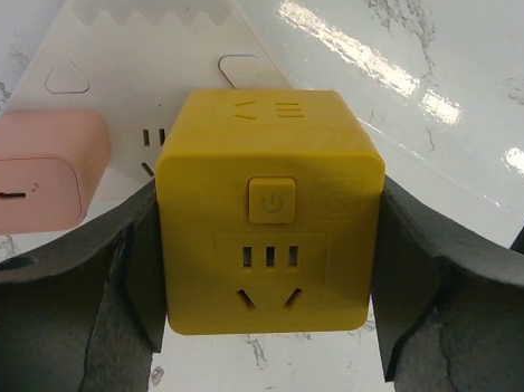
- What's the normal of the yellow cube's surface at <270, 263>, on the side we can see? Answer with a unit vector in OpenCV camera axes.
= (0.02, 0.45, -0.89)
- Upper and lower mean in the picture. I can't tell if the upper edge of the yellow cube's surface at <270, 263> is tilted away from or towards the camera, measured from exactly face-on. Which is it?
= towards the camera
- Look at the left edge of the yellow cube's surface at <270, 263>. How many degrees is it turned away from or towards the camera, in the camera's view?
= 3° towards the camera
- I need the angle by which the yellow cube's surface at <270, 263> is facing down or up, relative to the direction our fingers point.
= 33° up
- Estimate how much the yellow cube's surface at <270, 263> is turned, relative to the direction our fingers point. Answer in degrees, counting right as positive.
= 4
